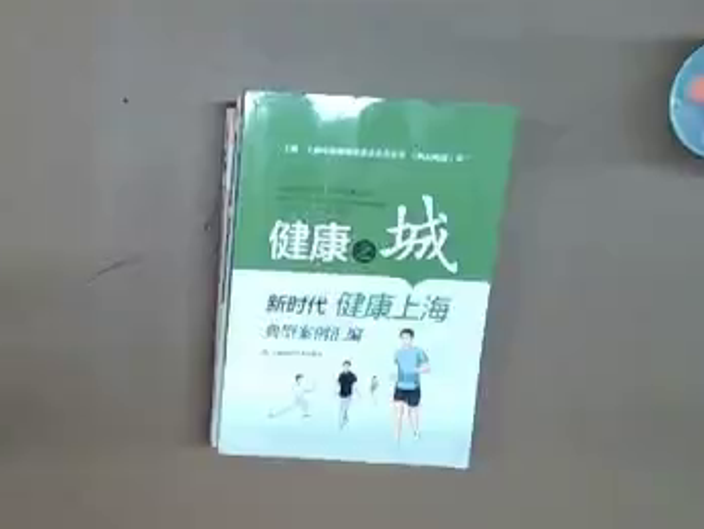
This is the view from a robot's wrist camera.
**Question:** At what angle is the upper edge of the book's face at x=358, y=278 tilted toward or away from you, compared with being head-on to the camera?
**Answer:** 7° toward.

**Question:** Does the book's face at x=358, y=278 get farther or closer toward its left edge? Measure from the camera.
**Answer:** Closer.

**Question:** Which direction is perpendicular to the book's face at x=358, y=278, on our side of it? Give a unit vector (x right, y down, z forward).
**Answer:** [0.26, 0.10, -0.96]

